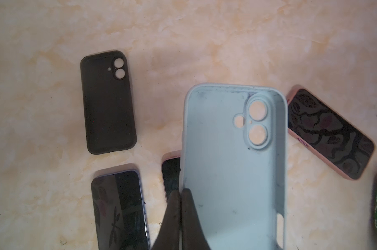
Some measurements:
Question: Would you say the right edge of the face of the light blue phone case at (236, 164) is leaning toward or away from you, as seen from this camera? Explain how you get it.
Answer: Normal (right, down, forward): (0.16, 0.00, -0.99)
Result: Away from me

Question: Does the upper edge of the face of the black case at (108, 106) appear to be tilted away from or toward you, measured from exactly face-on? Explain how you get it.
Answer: Normal (right, down, forward): (0.11, -0.08, -0.99)
Result: Away from me

